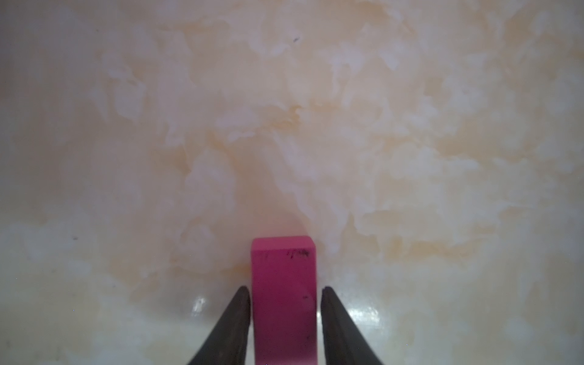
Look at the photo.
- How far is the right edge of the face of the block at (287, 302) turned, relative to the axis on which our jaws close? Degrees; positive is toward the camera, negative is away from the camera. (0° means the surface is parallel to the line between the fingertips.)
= 0
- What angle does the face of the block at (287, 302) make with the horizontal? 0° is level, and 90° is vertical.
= 4 deg
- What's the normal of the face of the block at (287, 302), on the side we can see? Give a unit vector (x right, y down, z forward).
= [0.03, 0.06, -1.00]
